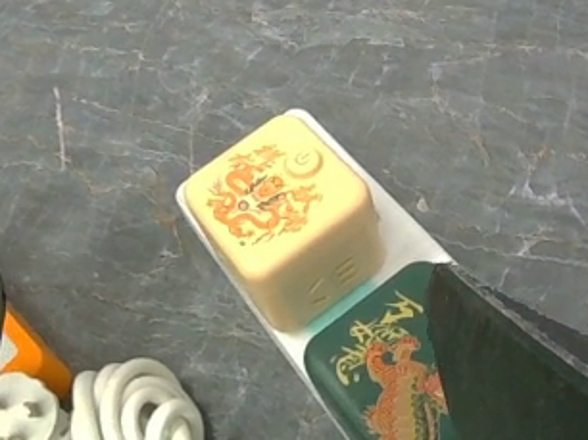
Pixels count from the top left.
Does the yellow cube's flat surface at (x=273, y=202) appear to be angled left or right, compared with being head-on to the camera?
Left
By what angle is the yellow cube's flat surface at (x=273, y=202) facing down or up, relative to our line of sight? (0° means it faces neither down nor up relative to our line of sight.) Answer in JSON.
{"direction": "up", "degrees": 31}
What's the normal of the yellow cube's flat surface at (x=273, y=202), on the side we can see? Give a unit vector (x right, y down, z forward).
[-0.19, -0.49, -0.85]
